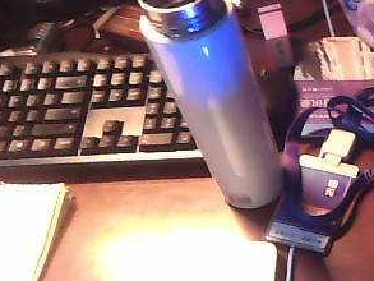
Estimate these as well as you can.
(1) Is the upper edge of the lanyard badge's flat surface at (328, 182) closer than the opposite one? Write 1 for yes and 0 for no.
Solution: 0
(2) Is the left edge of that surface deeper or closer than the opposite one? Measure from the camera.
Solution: deeper
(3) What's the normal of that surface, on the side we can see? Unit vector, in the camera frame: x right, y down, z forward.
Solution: x=-0.32, y=-0.67, z=-0.67
